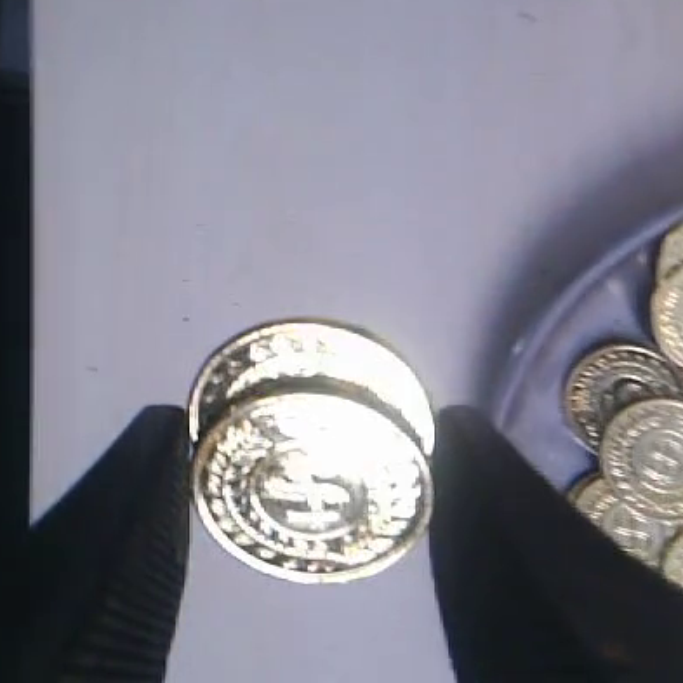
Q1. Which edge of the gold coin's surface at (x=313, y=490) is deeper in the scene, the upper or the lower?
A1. Lower

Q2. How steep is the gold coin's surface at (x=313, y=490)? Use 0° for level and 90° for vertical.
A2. 23°

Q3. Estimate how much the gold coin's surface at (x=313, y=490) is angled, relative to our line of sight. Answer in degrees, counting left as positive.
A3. 4

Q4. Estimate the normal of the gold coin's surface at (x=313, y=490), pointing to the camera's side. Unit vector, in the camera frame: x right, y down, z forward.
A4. x=-0.03, y=0.47, z=-0.88

